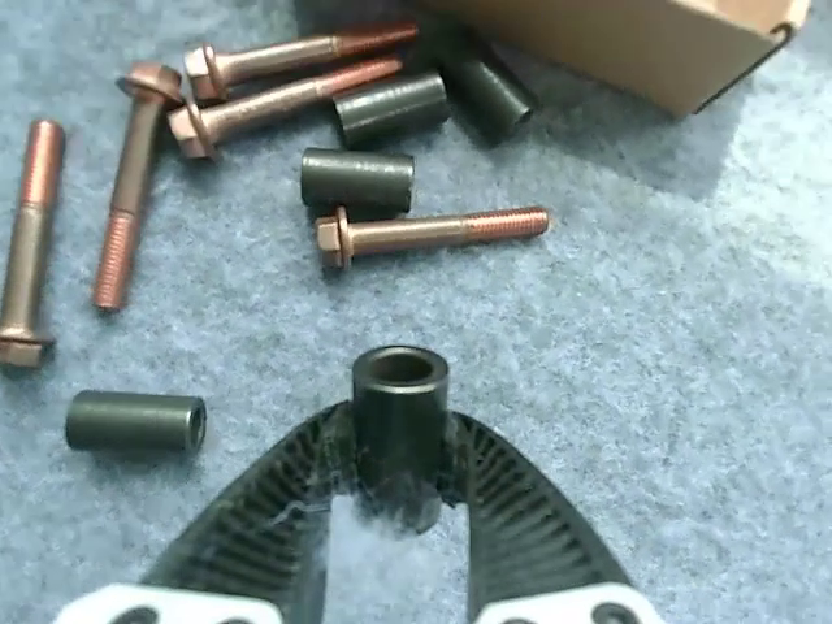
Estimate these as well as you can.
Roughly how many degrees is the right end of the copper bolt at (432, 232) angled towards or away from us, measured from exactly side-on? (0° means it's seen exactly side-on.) 14° away from us.
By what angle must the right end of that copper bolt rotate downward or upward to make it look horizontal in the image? Turn it 6° downward.
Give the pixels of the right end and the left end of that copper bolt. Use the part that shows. (548, 220) and (318, 244)
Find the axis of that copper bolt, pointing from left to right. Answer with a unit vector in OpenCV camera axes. x=0.97, y=-0.13, z=0.18
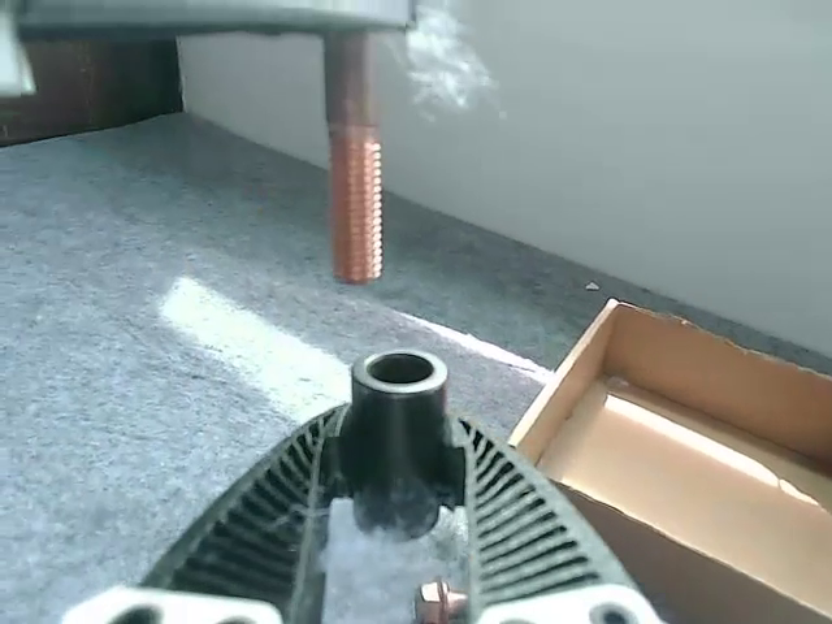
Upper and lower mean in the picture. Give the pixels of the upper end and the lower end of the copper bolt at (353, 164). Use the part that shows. (347, 32) and (359, 282)
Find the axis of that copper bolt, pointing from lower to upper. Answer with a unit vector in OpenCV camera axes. x=-0.02, y=-0.97, z=-0.25
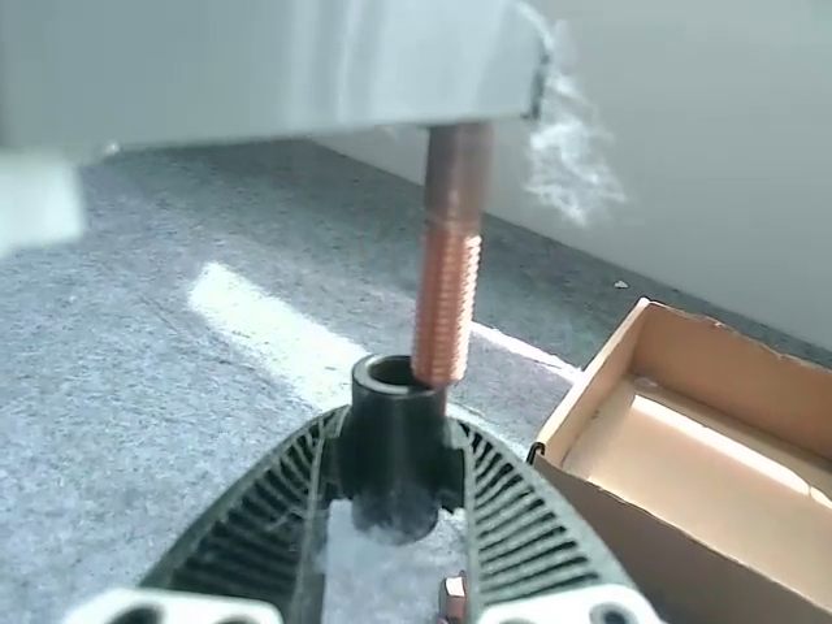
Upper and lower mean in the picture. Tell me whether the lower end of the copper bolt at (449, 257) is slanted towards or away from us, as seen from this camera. Away from us.
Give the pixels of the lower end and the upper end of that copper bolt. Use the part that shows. (437, 387) and (461, 120)
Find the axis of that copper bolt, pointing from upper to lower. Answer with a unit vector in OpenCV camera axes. x=-0.07, y=0.93, z=0.37
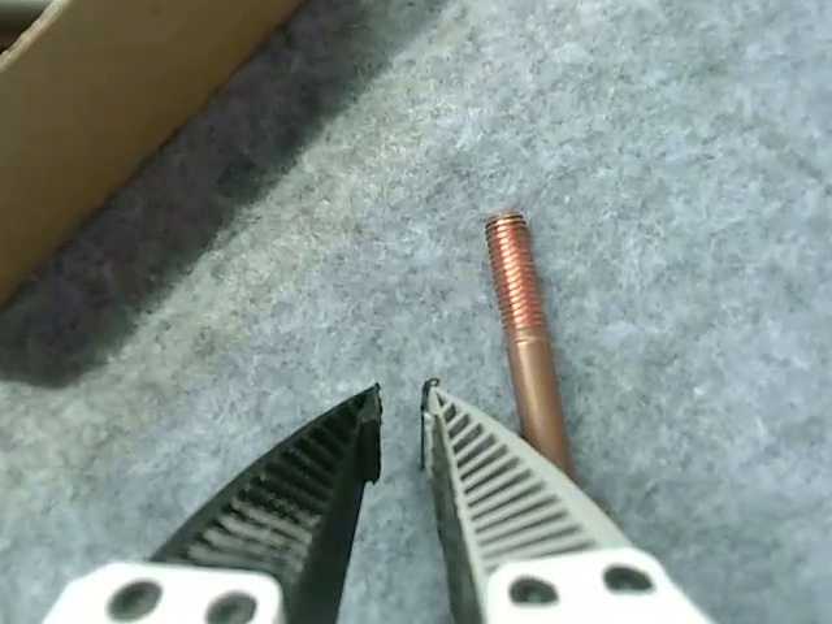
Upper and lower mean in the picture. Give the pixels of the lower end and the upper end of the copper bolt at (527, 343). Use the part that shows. (554, 479) and (502, 213)
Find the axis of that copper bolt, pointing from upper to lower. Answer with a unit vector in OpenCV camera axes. x=0.16, y=0.98, z=-0.14
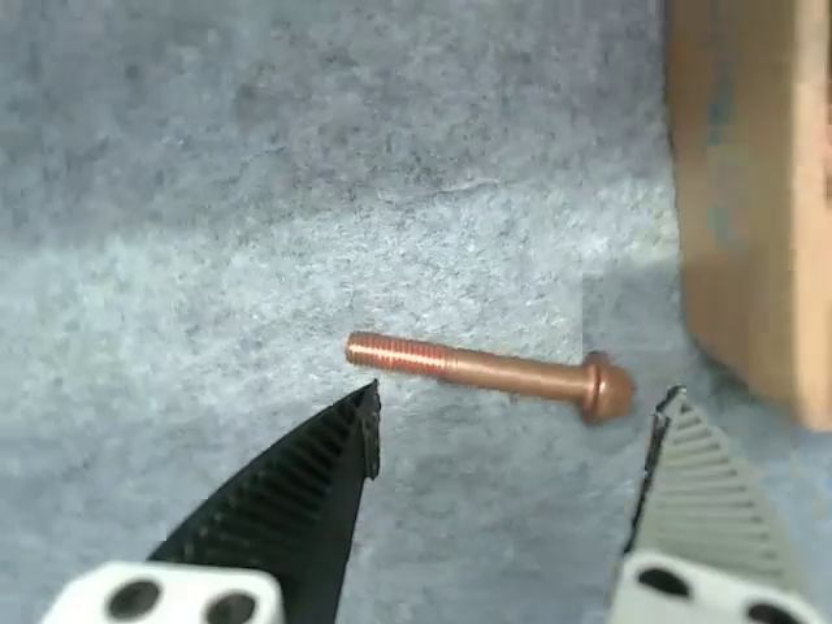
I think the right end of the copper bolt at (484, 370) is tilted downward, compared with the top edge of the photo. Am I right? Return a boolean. True
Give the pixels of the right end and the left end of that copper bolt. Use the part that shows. (634, 396) and (345, 346)
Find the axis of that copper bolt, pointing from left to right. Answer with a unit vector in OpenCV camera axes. x=0.99, y=0.17, z=-0.01
